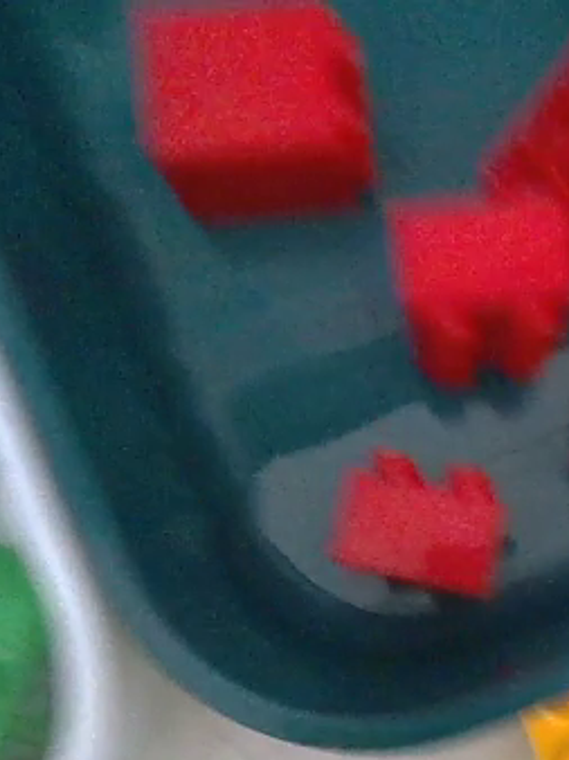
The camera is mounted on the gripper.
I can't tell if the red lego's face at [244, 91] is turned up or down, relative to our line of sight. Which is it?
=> Up.
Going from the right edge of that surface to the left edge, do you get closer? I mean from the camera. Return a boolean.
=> False
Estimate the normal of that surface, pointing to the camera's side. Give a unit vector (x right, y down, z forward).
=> (-0.17, -0.21, -0.96)
